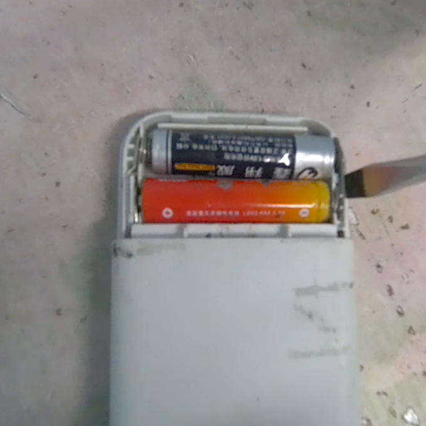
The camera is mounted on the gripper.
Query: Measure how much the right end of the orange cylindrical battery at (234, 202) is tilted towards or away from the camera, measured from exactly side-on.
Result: 5° away
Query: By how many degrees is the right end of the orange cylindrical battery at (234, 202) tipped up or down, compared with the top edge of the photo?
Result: 1° down
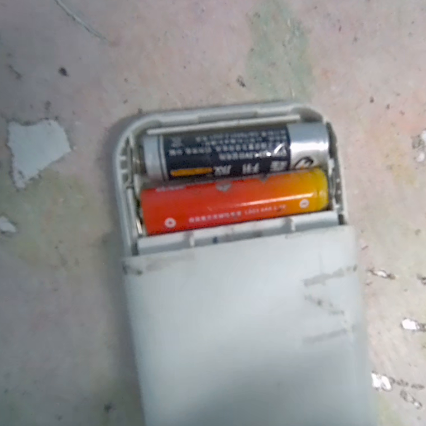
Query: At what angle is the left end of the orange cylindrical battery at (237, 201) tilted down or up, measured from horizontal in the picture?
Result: 8° down
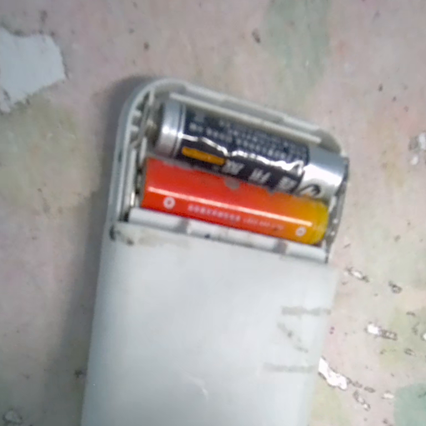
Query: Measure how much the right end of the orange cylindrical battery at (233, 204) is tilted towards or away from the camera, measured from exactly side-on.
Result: 18° away
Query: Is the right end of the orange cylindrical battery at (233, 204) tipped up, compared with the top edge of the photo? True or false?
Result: false
